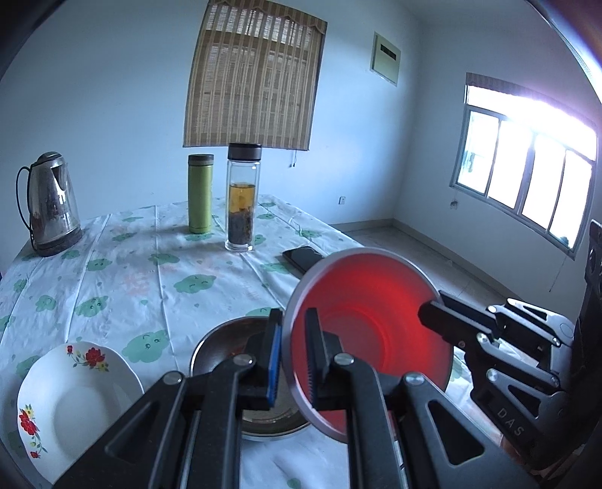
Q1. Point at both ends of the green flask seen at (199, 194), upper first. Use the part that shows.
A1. (200, 154) and (200, 234)

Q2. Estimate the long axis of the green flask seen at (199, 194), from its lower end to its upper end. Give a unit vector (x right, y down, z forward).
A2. (0.14, -0.90, -0.41)

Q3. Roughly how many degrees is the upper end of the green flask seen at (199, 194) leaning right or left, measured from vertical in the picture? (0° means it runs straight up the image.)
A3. 0°

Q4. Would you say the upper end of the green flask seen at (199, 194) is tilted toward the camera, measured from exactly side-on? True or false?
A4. True

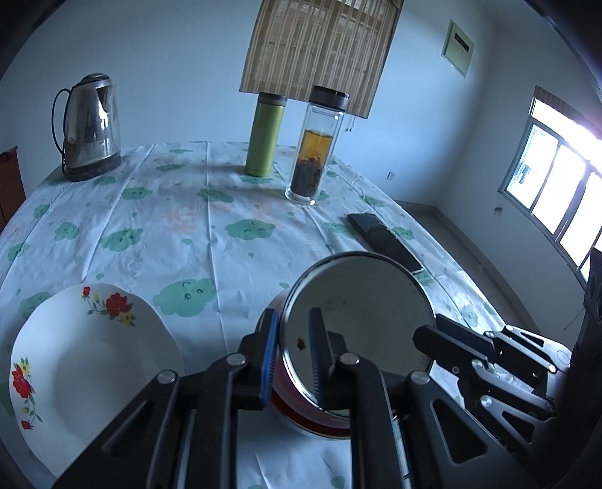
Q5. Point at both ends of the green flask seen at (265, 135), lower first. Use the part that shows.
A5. (256, 176) and (274, 94)

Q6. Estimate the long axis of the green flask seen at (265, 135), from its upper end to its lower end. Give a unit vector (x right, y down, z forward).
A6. (-0.25, 0.77, 0.58)

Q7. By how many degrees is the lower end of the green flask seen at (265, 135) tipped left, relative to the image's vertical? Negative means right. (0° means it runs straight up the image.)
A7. 12

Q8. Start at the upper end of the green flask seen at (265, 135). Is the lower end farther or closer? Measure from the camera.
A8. Farther

